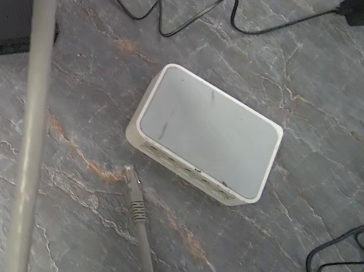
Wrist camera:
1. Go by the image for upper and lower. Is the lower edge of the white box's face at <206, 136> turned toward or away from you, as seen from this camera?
toward
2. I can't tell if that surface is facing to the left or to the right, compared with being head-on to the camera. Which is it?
right
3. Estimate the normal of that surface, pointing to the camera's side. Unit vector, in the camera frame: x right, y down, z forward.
x=0.49, y=-0.29, z=-0.82
